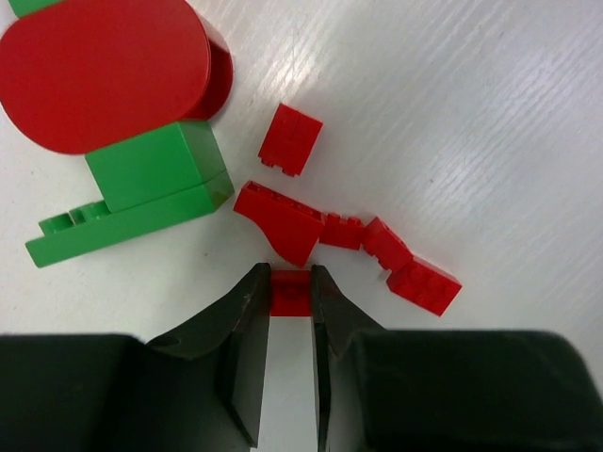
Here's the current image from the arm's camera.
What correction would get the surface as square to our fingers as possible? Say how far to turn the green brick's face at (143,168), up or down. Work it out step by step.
Normal (right, down, forward): [-0.02, 0.27, -0.96]
Fingers: [0.00, -0.77, 0.64]
Result: Turn it down by 34 degrees
